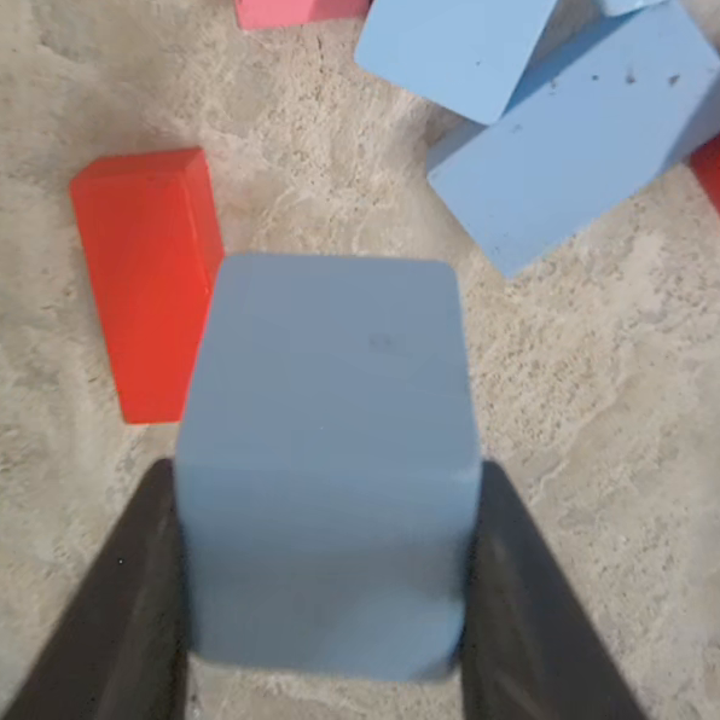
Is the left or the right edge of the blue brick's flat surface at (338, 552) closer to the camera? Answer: right
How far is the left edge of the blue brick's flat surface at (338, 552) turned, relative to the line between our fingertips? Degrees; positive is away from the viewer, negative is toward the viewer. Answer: 6
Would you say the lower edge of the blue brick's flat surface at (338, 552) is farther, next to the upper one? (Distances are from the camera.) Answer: yes
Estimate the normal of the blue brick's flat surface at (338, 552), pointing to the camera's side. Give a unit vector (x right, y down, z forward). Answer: x=-0.08, y=0.64, z=-0.76
